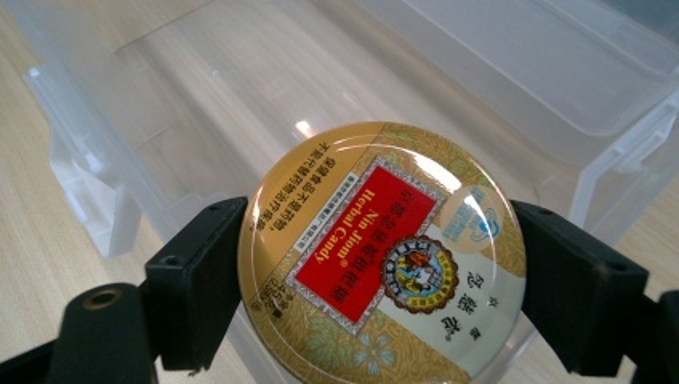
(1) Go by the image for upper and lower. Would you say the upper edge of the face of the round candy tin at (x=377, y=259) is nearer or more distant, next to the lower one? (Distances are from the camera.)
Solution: More distant.
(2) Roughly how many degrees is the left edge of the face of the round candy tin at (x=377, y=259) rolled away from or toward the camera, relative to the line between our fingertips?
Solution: 3° away.
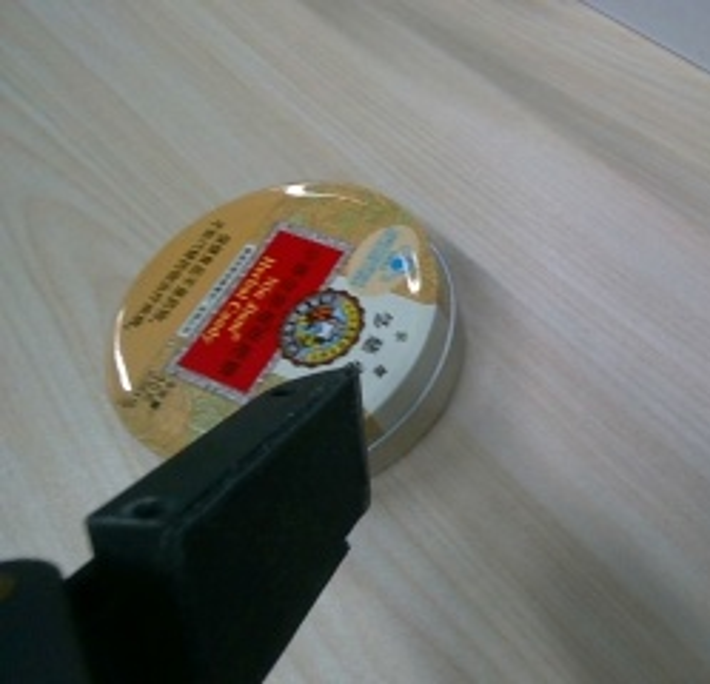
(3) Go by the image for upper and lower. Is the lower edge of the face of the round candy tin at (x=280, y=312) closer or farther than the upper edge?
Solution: Closer.
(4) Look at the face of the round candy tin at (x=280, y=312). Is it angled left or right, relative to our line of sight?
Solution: Left.
